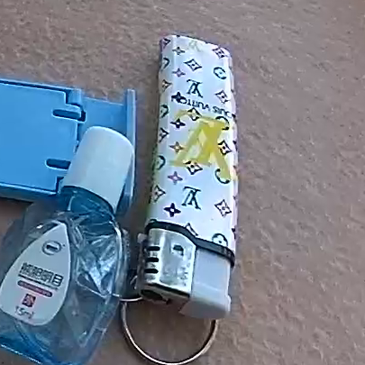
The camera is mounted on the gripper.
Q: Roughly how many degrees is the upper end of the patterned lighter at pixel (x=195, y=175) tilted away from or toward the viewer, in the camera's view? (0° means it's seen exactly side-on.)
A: 37 degrees away from the viewer
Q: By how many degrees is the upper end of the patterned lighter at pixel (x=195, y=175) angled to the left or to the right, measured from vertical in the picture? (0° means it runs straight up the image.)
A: 4 degrees to the right
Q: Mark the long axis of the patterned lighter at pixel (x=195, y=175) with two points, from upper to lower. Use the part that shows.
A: (x=197, y=37) and (x=179, y=313)
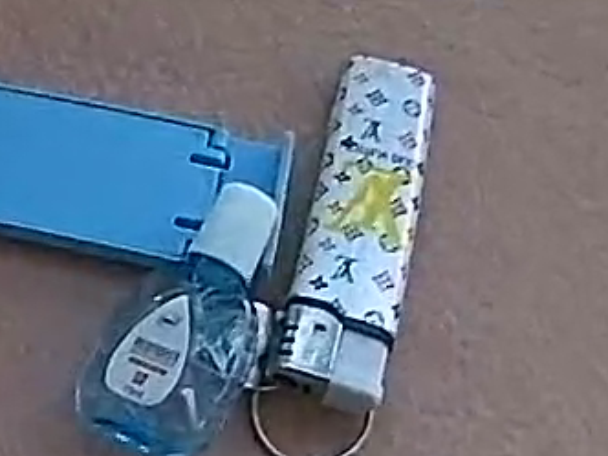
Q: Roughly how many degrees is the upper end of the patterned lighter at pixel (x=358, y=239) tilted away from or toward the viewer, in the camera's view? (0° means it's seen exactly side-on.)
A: 33 degrees away from the viewer
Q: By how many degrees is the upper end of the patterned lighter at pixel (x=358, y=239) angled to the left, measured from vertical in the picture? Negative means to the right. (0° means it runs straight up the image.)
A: -13
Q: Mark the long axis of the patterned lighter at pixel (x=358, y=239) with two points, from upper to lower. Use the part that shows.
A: (x=394, y=61) and (x=314, y=415)
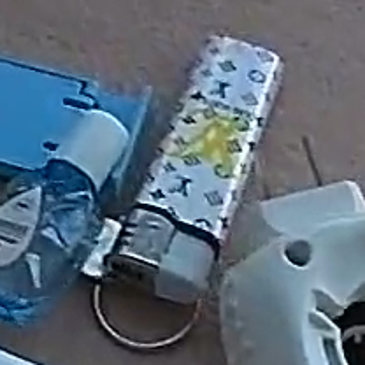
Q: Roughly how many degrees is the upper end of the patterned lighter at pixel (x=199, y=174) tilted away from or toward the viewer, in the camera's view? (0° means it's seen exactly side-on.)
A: 41 degrees away from the viewer
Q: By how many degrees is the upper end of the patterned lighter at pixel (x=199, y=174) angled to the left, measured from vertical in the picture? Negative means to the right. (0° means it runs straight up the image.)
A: -22
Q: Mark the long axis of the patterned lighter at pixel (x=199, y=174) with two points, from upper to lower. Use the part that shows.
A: (x=250, y=42) and (x=145, y=307)
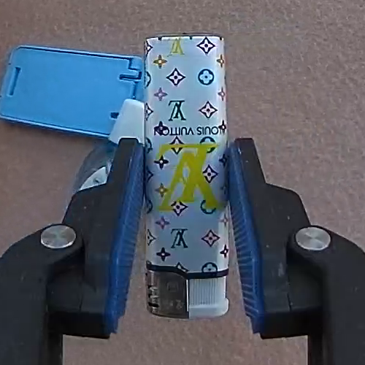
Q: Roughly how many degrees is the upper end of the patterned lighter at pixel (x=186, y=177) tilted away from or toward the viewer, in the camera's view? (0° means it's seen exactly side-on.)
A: 3 degrees toward the viewer
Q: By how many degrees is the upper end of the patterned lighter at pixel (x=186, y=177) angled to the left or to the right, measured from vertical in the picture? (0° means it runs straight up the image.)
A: 1 degree to the left
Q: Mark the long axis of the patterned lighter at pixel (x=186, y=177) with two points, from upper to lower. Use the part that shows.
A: (x=185, y=35) and (x=187, y=318)
